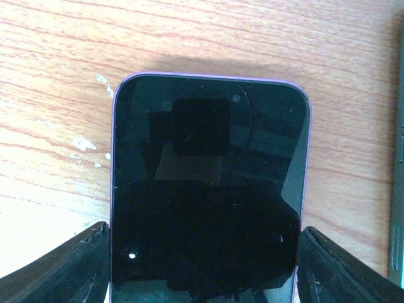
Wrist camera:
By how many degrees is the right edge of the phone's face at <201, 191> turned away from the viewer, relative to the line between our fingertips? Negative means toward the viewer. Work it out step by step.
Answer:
Normal (right, down, forward): [0.05, 0.04, -1.00]
Line between the fingertips: [1.00, -0.01, -0.02]
Result: 4
